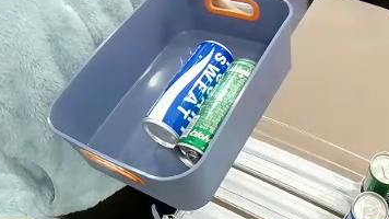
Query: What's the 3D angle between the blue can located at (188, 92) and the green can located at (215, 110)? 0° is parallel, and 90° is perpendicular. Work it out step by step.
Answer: Ends: upper (222, 45); lower (154, 140)
Axis, lower to upper (right, down, forward): x=0.50, y=-0.73, z=0.47
Other ends: upper (248, 58); lower (182, 162)
Other axis, lower to upper: x=0.45, y=-0.70, z=0.55
Result: 6°
